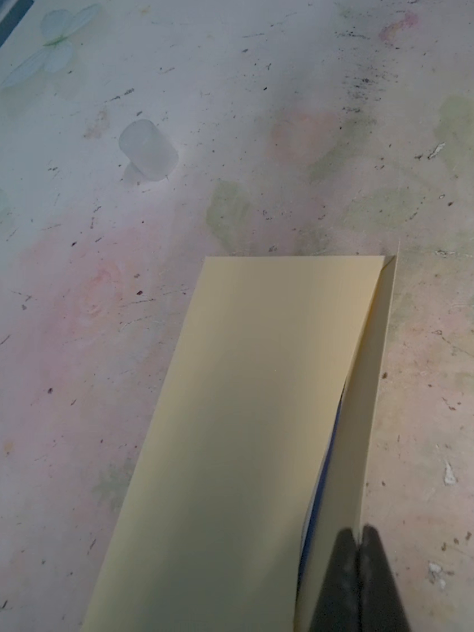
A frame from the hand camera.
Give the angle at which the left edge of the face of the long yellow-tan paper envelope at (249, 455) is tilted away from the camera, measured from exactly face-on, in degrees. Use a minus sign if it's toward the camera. 30
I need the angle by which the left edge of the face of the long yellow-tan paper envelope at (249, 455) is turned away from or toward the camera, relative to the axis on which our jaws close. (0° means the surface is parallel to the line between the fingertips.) away from the camera by 16 degrees
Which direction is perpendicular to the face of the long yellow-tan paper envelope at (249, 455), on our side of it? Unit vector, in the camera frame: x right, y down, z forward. (-0.52, -0.38, -0.77)
